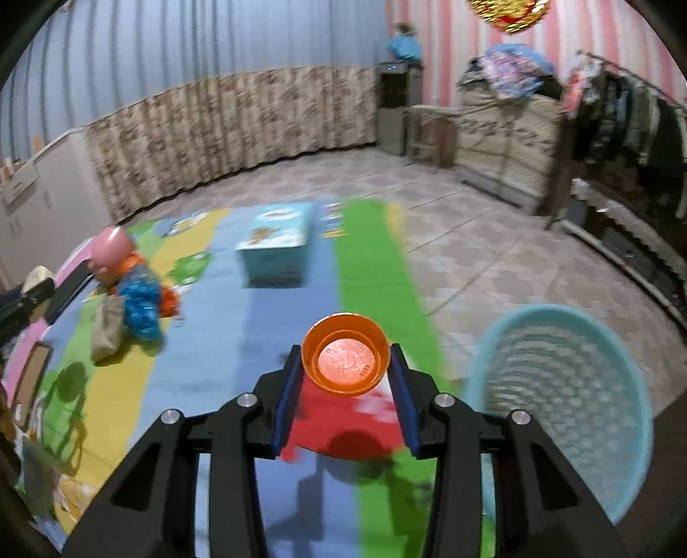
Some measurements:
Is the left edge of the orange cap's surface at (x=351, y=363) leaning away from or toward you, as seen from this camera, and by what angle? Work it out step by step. Normal (right, down, forward): x=-0.05, y=-0.63, z=-0.78
Result: 2° away.
